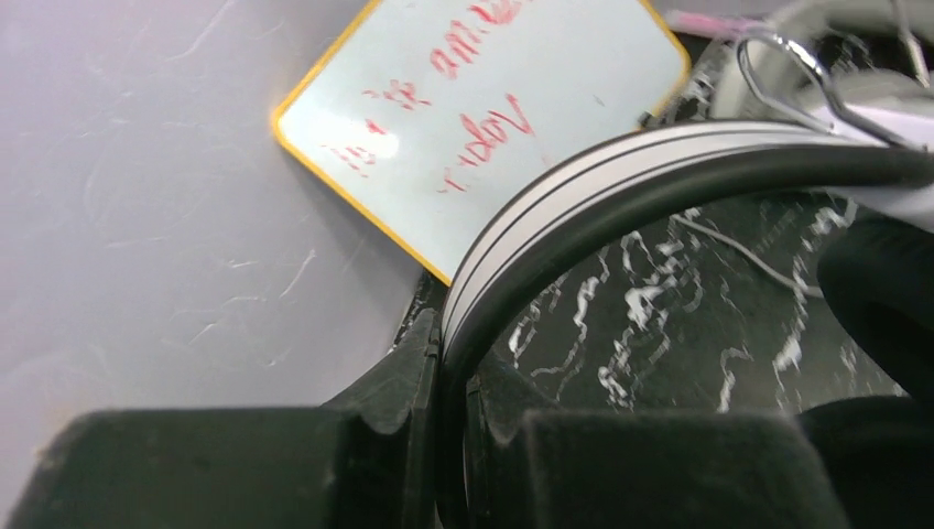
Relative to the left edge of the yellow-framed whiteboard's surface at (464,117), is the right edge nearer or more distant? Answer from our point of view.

more distant

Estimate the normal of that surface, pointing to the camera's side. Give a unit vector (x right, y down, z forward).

x=0.25, y=0.21, z=-0.94

